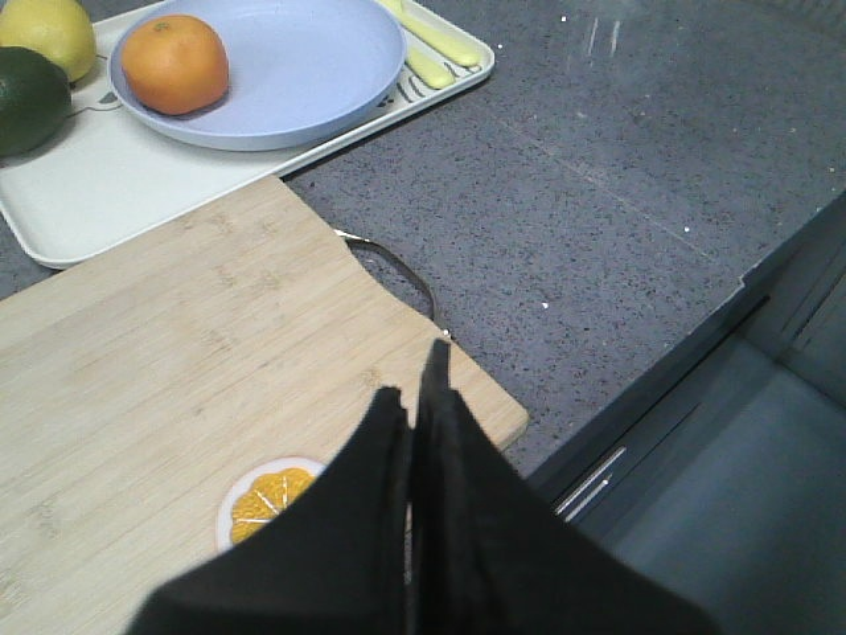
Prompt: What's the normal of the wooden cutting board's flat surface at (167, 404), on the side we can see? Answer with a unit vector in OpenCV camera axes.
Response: (0.02, -0.62, -0.79)

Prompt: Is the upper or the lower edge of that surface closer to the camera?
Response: lower

